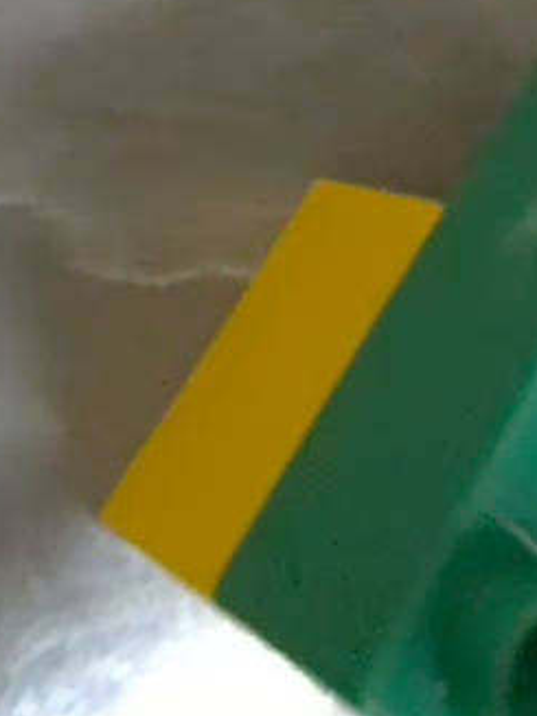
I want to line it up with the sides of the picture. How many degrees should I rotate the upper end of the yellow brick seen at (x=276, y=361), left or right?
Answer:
Turn it left by 31 deg.
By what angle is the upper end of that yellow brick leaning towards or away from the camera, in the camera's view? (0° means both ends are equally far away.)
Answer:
Away from the camera by 6 deg.
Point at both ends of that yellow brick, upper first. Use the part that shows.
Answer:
(x=392, y=171) and (x=153, y=564)
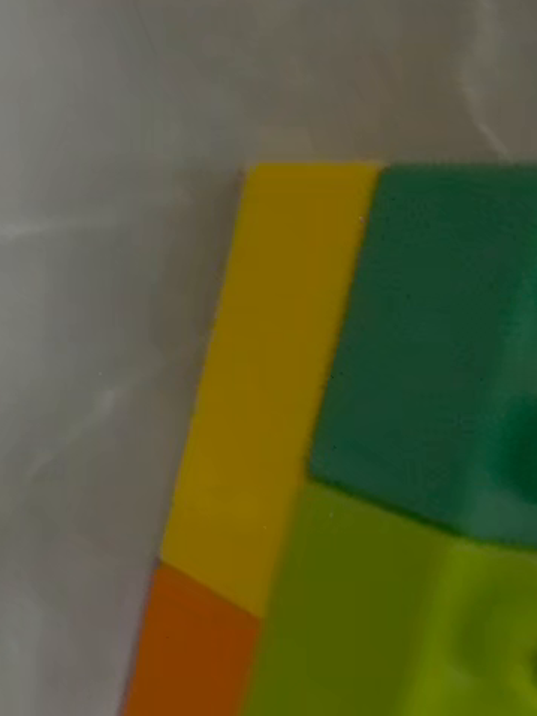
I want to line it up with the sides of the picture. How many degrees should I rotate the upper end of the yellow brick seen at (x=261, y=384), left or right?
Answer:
Turn it left by 14 deg.
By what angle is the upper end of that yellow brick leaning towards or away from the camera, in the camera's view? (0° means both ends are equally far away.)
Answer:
Towards the camera by 5 deg.
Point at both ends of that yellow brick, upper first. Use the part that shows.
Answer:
(x=316, y=158) and (x=208, y=601)
